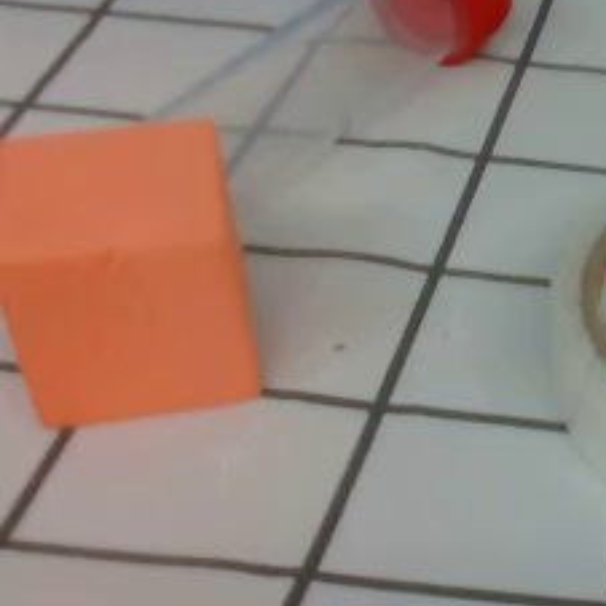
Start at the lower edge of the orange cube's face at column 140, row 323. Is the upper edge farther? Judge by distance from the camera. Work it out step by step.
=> Normal (right, down, forward): [0.03, 0.64, -0.77]
Result: nope
